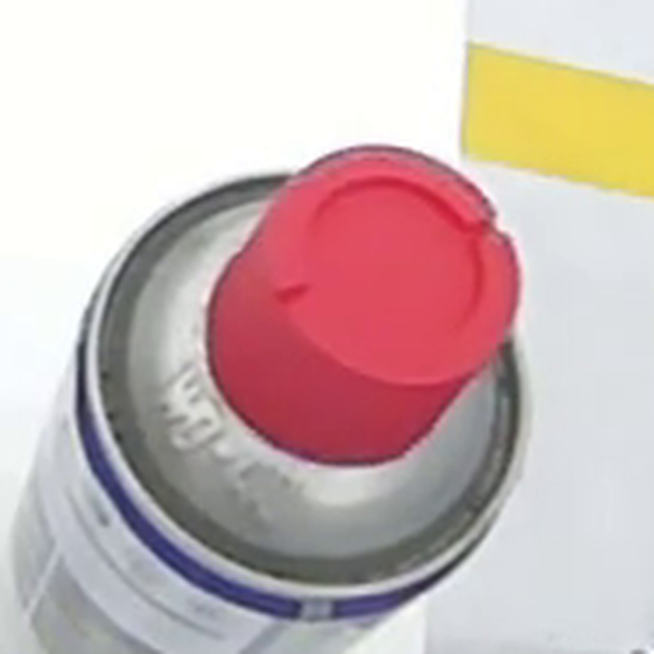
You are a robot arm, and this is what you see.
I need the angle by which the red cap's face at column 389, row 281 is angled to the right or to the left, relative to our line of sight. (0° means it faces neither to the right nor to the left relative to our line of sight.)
17 degrees right

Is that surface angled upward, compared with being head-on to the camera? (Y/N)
Y

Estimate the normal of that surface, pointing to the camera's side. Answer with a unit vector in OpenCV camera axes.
x=0.24, y=-0.24, z=-0.94

